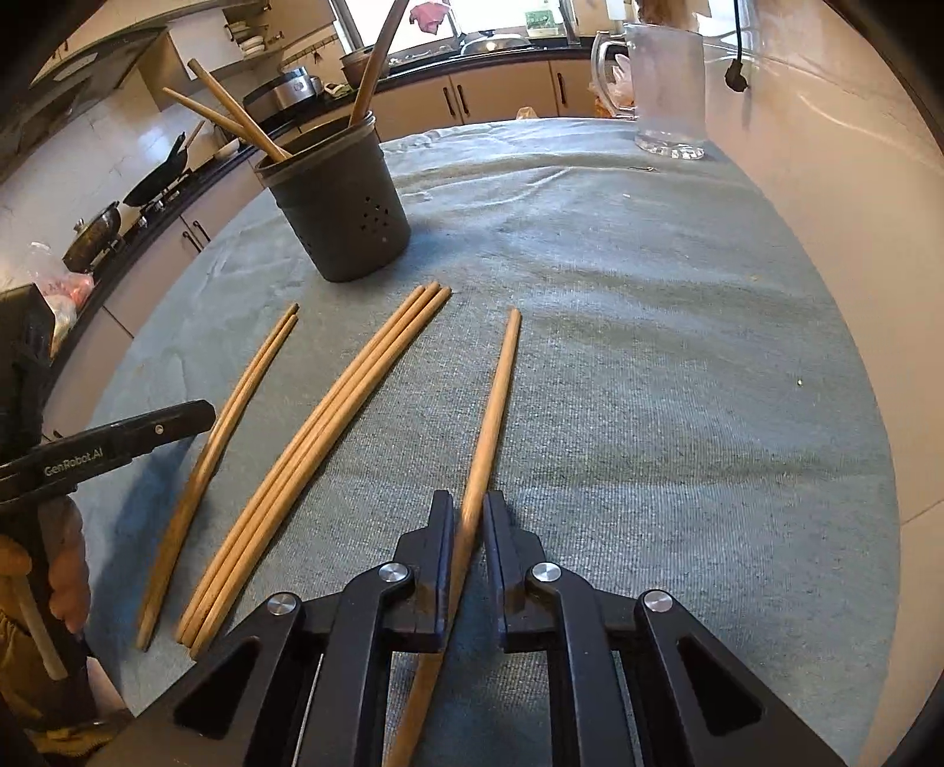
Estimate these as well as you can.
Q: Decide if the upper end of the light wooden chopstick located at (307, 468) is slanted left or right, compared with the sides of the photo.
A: right
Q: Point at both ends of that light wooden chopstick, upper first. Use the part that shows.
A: (447, 287) and (194, 659)
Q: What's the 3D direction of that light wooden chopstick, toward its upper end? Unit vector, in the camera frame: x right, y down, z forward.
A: [0.49, -0.75, 0.45]
